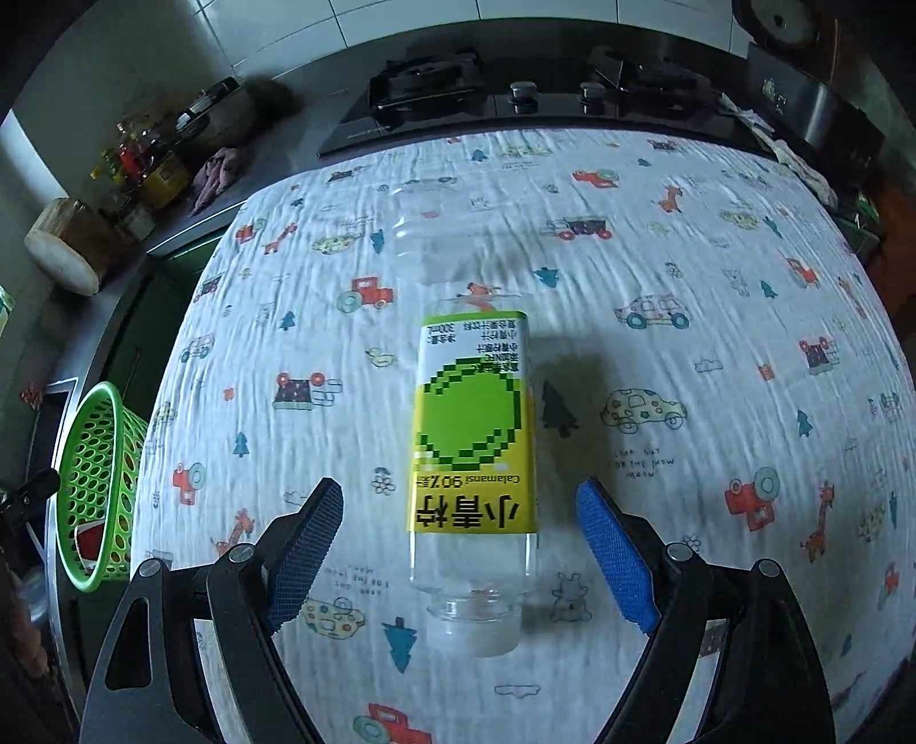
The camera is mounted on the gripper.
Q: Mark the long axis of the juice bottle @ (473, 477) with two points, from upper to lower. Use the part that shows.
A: (472, 296) and (470, 656)
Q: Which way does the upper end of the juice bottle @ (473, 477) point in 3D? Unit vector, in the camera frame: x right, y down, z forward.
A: x=0.01, y=-0.92, z=0.39
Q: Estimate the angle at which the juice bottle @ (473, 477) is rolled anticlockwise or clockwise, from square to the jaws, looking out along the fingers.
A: 1° clockwise
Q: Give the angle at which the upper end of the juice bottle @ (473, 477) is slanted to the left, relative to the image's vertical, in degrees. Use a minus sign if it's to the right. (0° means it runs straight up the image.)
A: 0
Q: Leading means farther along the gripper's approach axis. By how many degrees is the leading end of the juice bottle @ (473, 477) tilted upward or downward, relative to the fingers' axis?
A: 55° upward
